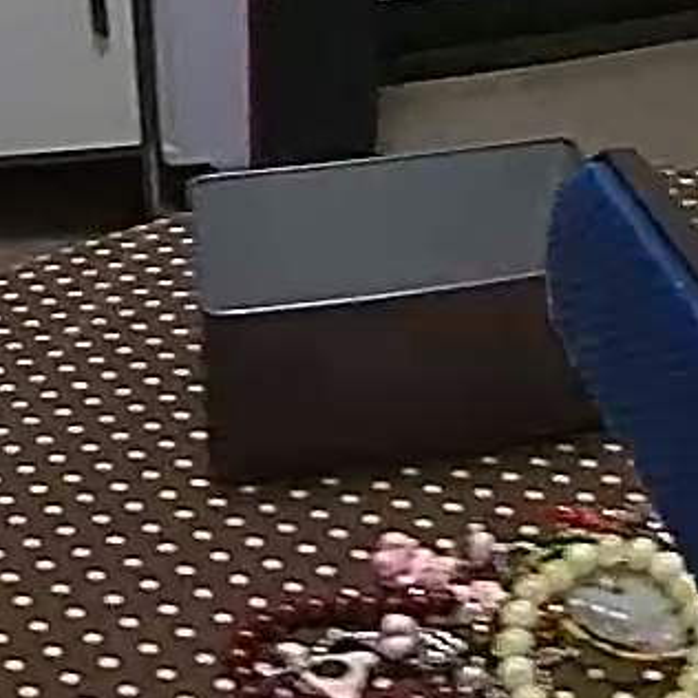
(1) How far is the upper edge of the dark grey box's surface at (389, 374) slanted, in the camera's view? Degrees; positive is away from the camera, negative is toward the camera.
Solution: -35
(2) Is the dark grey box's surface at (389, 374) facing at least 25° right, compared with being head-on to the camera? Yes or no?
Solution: no
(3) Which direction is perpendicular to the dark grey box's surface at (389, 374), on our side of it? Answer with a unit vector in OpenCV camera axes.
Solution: (0.17, 0.55, -0.82)
